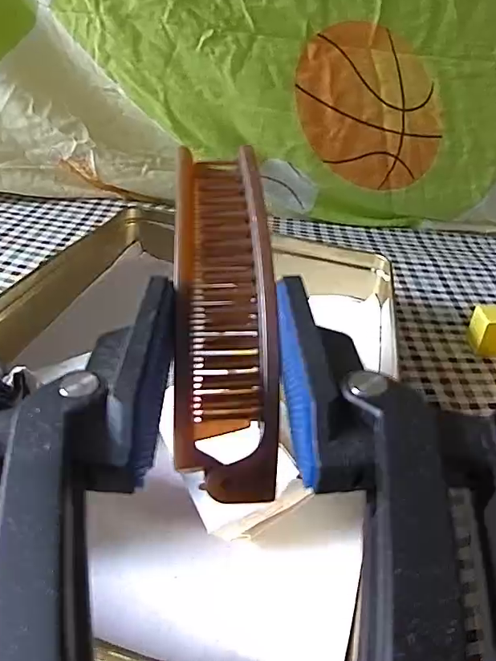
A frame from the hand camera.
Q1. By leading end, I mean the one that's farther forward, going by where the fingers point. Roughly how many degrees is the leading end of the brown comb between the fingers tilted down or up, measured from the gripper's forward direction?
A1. up by 40°

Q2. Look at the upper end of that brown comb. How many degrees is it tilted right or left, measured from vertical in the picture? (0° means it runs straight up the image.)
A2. 0°

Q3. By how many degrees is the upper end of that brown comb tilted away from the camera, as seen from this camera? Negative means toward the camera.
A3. 18

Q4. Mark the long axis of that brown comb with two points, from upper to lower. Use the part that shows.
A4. (224, 146) and (226, 503)

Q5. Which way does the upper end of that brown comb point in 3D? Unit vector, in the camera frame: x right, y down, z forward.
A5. (-0.03, -0.96, 0.27)

